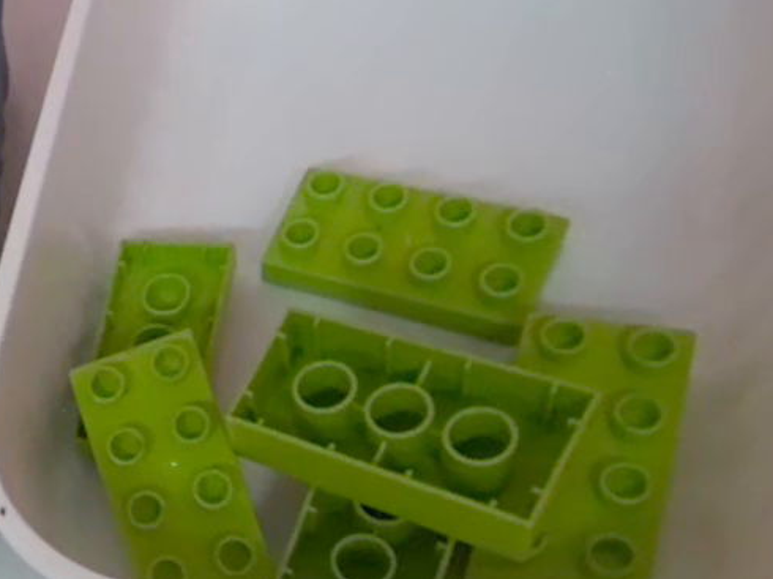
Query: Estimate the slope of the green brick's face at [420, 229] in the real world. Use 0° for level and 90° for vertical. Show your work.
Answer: Normal (right, down, forward): x=0.04, y=-0.54, z=-0.84
Up: x=0.04, y=-0.53, z=-0.85
Result: 1 deg
